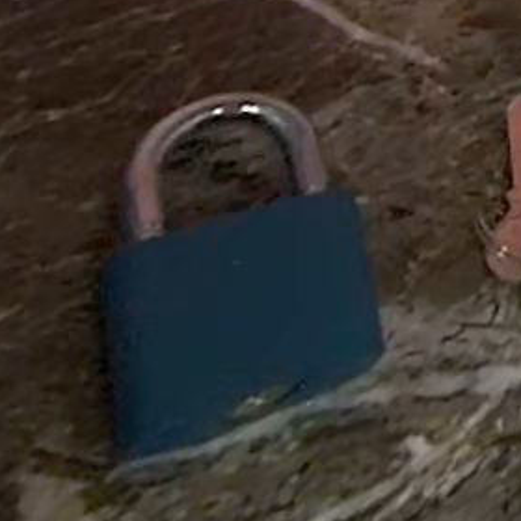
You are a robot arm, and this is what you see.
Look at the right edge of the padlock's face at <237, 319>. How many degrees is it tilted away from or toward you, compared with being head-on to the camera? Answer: away by 17°
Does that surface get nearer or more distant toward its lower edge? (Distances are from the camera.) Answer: nearer
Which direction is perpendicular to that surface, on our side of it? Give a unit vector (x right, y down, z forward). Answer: [0.27, -0.38, -0.89]
